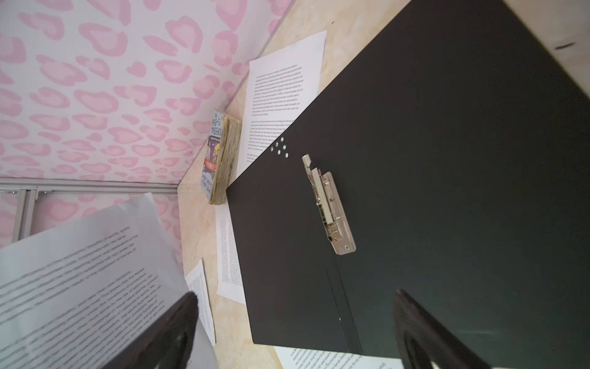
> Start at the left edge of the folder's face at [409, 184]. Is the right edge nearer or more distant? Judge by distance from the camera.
nearer
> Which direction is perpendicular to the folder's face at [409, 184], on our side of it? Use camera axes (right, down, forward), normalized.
[-0.72, -0.04, -0.69]
